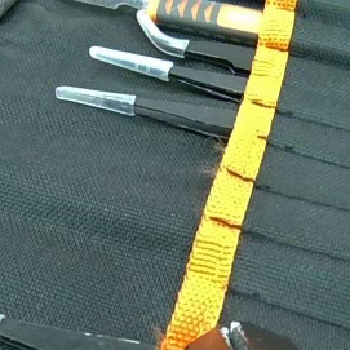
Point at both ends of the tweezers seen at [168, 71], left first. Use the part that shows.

[89, 51] and [244, 92]

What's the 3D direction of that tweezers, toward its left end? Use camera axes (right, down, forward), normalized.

x=-0.94, y=-0.27, z=0.22

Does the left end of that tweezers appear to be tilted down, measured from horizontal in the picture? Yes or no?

No

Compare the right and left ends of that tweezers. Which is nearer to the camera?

Right

